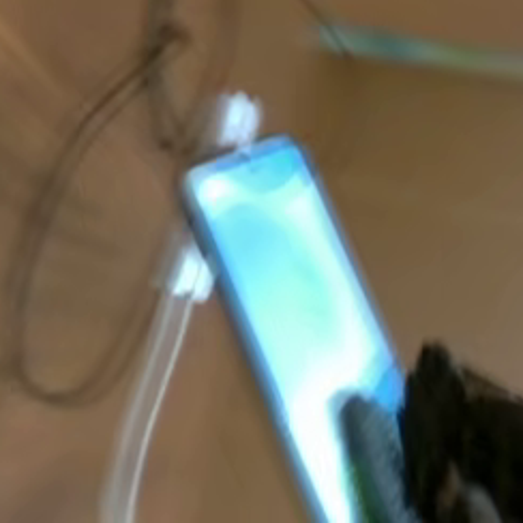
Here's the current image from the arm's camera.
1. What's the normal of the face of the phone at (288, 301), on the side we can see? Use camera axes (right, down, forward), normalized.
(0.69, -0.17, -0.71)
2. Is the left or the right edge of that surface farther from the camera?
The right edge
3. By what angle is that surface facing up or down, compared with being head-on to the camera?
Up by 11 degrees
